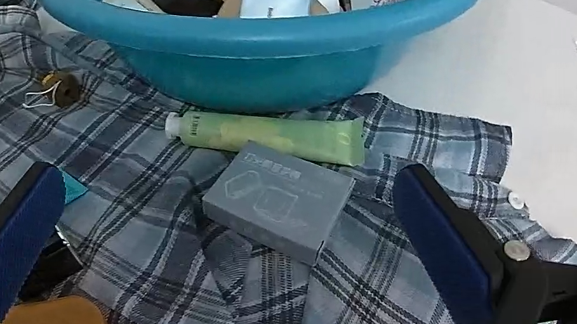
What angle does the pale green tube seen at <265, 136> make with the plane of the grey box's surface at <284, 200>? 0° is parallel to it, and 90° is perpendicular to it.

2 degrees

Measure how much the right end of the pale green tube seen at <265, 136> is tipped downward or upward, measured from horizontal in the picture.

Down by 6 degrees

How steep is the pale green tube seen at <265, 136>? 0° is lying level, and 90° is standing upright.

1 degree

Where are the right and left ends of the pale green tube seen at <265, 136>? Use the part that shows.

<366, 145> and <165, 123>

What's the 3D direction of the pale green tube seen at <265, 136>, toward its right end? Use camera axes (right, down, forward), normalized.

[0.99, 0.12, -0.02]

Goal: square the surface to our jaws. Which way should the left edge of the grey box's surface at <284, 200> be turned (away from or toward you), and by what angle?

Turn it toward me by 6 degrees

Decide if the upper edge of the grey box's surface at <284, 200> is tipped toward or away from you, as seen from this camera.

Away

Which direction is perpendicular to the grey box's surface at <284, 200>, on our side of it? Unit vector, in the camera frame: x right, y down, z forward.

[0.02, -0.62, -0.79]

